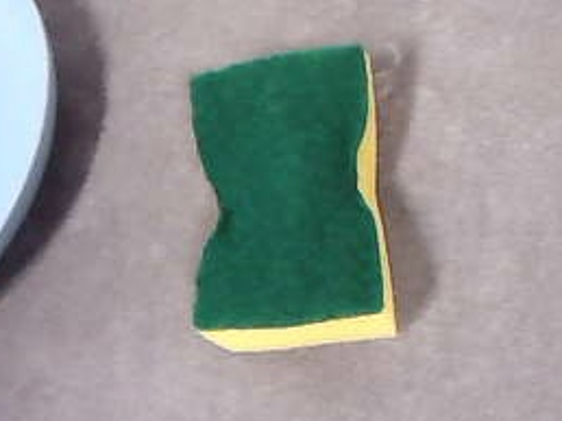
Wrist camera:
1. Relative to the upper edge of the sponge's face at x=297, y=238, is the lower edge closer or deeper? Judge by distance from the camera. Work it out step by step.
Normal (right, down, forward): [-0.29, -0.32, -0.90]
Result: Closer
